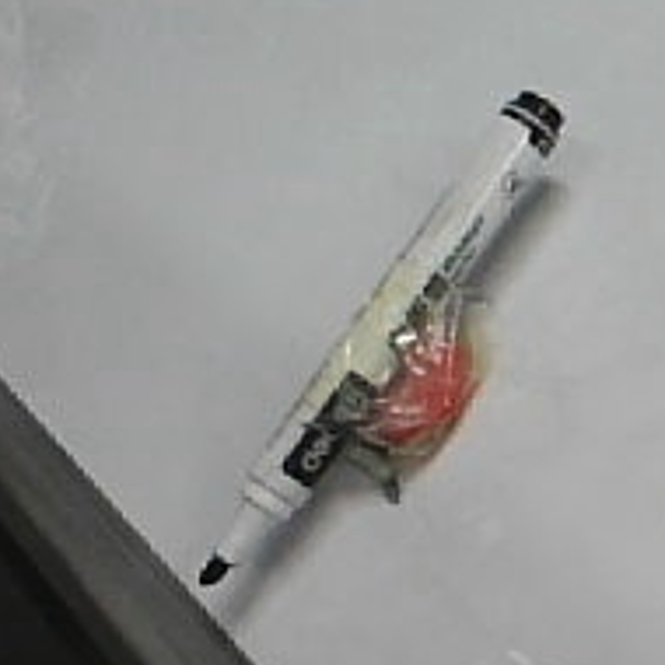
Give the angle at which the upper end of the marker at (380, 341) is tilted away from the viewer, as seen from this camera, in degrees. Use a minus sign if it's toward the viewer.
7

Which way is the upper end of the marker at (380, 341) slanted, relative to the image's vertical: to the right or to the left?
right

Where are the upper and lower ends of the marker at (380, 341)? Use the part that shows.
(550, 102) and (203, 585)

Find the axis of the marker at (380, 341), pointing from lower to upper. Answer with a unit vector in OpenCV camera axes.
[0.58, -0.81, 0.11]

